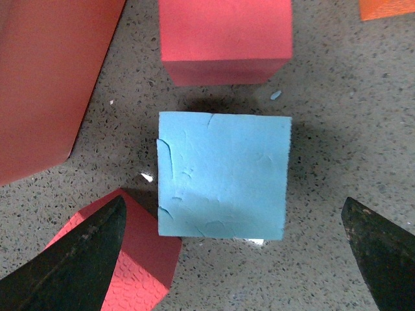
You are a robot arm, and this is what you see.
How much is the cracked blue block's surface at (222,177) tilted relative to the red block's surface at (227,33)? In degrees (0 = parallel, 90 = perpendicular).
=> 2°
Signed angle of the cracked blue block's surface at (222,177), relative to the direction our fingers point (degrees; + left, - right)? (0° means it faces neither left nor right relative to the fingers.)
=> 2
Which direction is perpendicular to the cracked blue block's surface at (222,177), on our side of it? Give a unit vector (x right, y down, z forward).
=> x=-0.01, y=0.06, z=-1.00
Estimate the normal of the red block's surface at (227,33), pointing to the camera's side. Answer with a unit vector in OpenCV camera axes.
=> x=0.02, y=0.08, z=-1.00
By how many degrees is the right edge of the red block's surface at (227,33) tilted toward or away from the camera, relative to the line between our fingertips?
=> 0°
